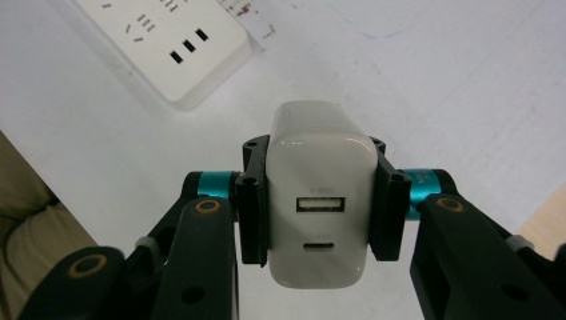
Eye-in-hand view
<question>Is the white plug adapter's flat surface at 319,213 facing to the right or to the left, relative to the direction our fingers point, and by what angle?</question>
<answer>2° to the right</answer>
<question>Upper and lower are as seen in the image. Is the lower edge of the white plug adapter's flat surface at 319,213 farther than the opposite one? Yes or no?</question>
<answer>yes</answer>
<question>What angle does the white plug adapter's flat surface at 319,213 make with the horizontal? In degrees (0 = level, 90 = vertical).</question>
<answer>24°</answer>
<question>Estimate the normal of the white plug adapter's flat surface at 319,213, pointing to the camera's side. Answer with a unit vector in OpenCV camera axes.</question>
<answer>(0.04, 0.30, -0.95)</answer>
